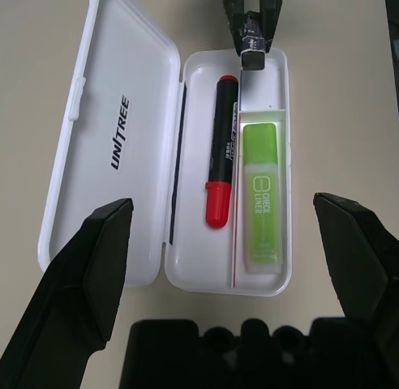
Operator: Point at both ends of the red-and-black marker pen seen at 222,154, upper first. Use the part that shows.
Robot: 229,75 and 216,228
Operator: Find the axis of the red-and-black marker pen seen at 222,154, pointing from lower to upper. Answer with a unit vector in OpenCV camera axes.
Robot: x=0.10, y=-0.96, z=0.27
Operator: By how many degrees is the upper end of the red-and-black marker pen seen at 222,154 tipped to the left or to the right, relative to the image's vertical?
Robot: Right by 5°.
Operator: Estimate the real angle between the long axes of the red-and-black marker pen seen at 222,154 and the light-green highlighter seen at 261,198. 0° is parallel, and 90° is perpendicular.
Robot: 5°.
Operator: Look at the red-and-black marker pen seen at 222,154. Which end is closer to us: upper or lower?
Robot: Lower.
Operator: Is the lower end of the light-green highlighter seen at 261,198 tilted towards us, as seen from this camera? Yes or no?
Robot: Yes.
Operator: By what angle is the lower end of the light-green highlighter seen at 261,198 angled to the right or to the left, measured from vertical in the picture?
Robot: Right by 2°.
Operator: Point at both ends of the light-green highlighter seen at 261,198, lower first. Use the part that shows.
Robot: 263,273 and 259,124
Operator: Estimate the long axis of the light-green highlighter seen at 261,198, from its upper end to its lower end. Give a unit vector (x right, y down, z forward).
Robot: x=-0.02, y=0.97, z=-0.23
